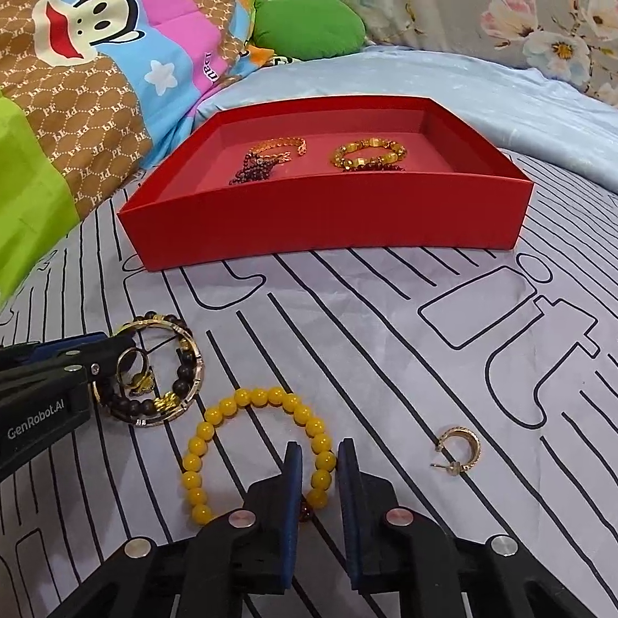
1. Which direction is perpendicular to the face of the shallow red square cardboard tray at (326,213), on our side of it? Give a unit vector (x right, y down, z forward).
x=-0.02, y=0.75, z=-0.66
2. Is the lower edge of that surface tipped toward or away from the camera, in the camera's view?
Away from the camera
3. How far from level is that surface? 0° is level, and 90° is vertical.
89 degrees
